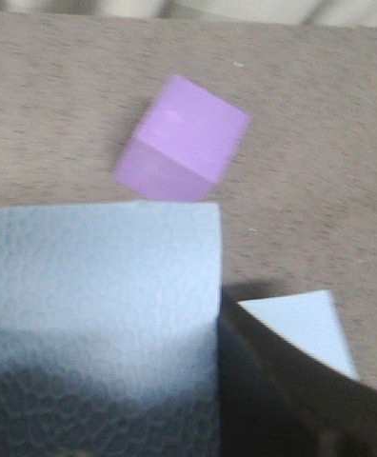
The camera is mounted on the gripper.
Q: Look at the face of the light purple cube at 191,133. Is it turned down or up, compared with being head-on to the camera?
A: up
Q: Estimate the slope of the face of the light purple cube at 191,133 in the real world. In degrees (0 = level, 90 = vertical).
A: 0°
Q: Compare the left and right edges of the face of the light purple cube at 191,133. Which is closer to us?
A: left
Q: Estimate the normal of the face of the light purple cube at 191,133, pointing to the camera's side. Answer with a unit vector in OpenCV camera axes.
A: (0.39, -0.34, -0.86)
